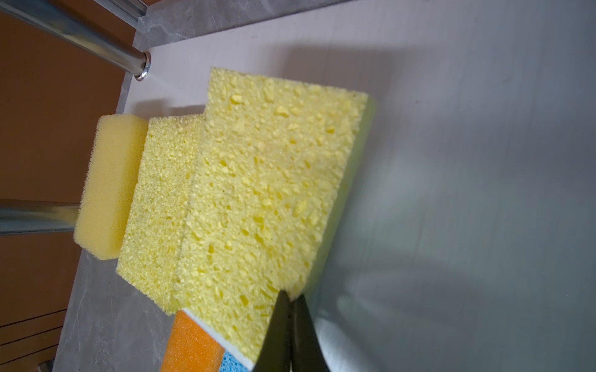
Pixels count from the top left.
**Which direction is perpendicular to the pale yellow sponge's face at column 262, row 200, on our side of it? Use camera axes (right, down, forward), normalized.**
[-0.40, 0.00, -0.91]

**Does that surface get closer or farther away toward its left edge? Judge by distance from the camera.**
farther away

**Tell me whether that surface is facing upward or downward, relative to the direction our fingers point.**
upward

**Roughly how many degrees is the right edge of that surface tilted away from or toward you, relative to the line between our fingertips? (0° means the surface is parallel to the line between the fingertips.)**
toward me by 26°

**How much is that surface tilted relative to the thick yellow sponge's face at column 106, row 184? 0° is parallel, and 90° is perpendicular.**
7°

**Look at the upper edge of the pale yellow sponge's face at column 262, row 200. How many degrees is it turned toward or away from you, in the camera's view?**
toward me by 4°

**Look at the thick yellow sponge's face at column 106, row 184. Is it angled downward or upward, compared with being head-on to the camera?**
upward

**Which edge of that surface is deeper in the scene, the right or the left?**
the left edge

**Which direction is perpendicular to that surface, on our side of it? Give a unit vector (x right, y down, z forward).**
[-0.43, -0.11, -0.89]

